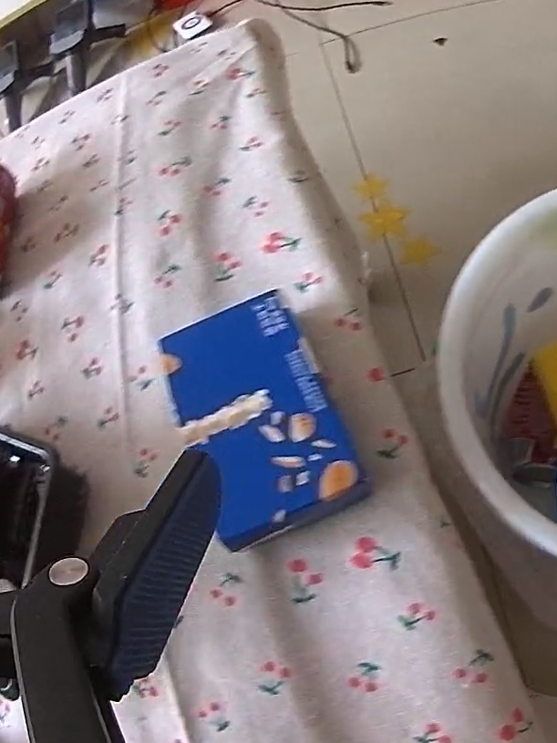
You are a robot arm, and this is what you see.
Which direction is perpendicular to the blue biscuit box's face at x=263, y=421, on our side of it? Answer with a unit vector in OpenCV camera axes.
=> [-0.24, -0.42, -0.88]
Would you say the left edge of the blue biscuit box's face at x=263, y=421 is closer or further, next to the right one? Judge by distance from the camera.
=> further
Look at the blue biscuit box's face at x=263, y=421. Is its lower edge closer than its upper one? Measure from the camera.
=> yes
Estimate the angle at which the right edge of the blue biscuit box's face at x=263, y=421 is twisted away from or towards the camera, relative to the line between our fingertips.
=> towards by 4 degrees
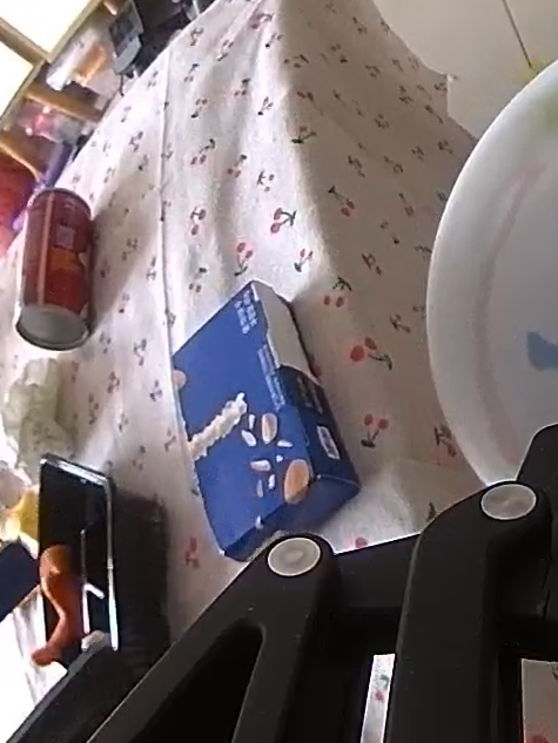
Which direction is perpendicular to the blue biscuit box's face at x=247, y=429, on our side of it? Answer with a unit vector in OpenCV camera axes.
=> [-0.69, -0.28, -0.67]
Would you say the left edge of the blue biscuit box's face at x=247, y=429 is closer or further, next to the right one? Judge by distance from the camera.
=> further
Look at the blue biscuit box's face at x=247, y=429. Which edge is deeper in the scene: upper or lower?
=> upper
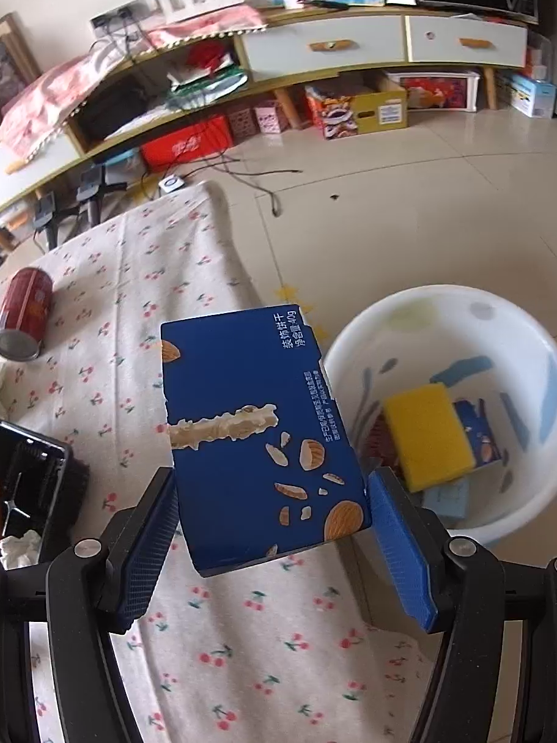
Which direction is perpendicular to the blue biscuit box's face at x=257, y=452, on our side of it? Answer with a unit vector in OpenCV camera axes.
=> [0.12, -0.46, -0.88]
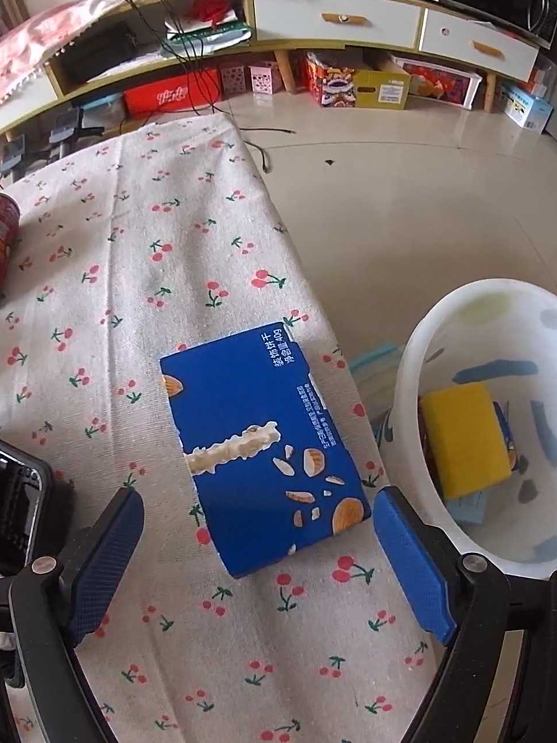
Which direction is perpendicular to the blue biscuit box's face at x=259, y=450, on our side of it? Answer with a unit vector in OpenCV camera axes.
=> [0.09, -0.43, -0.90]
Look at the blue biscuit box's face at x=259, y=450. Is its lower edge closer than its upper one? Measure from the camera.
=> yes
